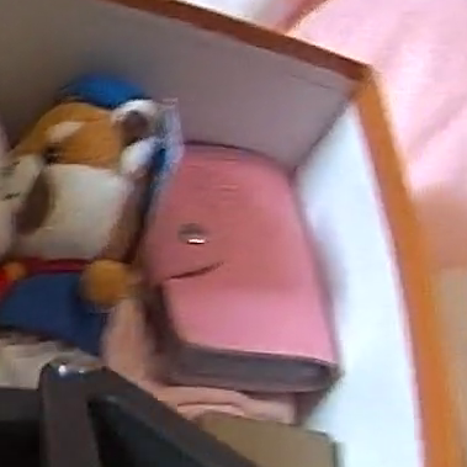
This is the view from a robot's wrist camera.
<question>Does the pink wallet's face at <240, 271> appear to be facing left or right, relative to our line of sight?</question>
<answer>Right</answer>
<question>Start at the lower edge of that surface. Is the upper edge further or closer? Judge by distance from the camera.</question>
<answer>Further</answer>
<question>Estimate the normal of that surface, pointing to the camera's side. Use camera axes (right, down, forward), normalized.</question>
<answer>x=0.43, y=-0.62, z=-0.66</answer>
